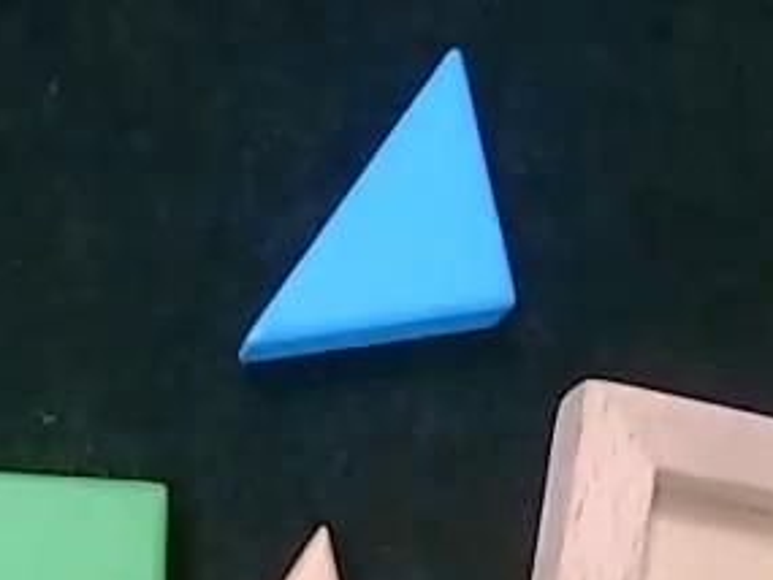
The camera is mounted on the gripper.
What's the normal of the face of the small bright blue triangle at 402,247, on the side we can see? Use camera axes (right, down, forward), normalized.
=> (0.18, -0.35, -0.92)
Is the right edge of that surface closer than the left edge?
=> no
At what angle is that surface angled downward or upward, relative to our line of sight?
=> 23° up
